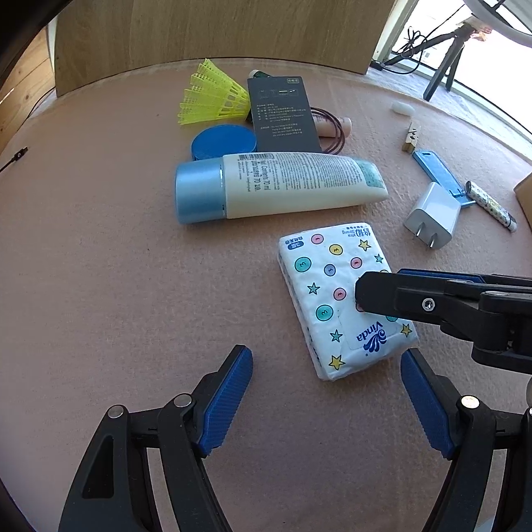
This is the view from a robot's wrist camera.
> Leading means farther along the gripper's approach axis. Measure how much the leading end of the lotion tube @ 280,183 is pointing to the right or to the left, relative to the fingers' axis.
65° to the right
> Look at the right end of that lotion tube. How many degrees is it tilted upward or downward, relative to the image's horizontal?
3° upward
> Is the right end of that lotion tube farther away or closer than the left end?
Farther away
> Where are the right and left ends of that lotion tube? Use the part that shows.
388,183 and 174,195
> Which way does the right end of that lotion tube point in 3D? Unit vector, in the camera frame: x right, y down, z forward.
(0.97, -0.16, 0.18)
